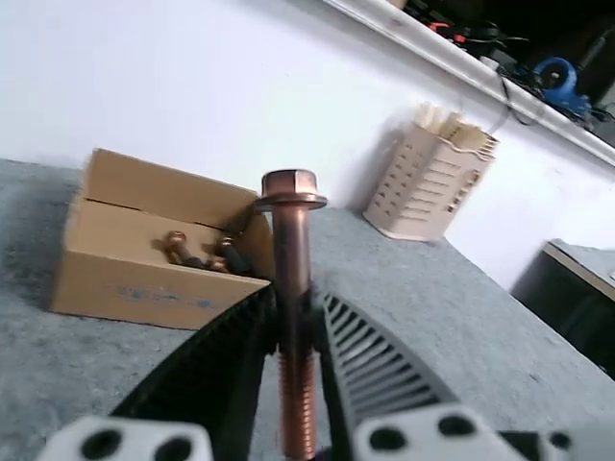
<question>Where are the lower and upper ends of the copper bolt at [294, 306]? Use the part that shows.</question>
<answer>[301, 460] and [288, 169]</answer>
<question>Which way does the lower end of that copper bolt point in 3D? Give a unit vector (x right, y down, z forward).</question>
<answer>(0.05, 1.00, -0.02)</answer>
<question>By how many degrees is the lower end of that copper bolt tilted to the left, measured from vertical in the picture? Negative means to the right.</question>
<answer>-3</answer>
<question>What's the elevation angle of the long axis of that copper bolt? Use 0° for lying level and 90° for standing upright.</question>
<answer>52°</answer>
